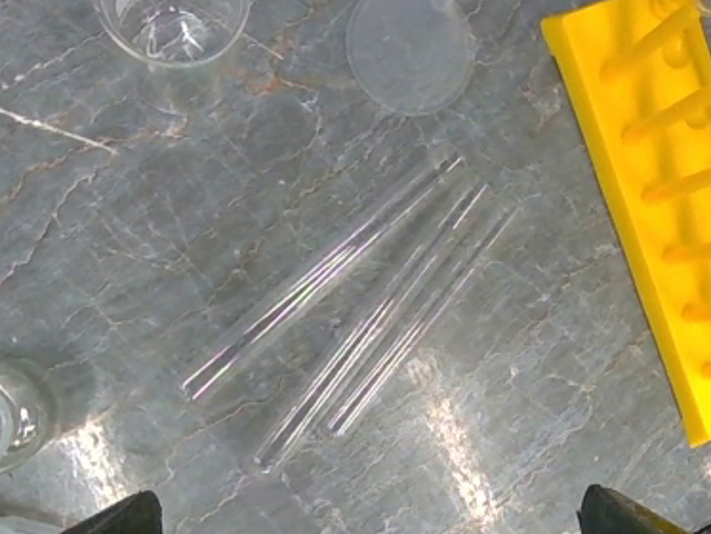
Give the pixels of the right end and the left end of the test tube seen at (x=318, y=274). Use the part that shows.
(x=456, y=152) and (x=184, y=394)
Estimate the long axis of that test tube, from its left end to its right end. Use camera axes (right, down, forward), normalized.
x=0.73, y=-0.65, z=0.21
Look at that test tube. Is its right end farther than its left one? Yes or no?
Yes.
